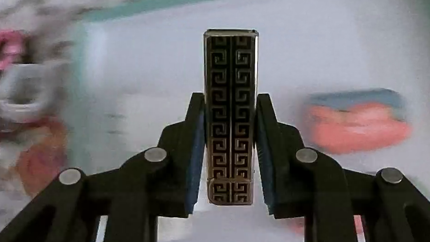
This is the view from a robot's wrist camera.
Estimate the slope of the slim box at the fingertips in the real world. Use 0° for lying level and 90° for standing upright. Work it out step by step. Ends: upper (231,28); lower (229,206)
Axis, lower to upper (right, down, forward): (0.00, -0.93, -0.37)
Up: (-0.14, -0.17, -0.98)
Result: 31 degrees
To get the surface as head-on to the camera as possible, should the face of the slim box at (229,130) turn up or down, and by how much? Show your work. Normal (right, down, forward): (-0.09, 0.37, -0.93)
Result: Turn it 24 degrees up
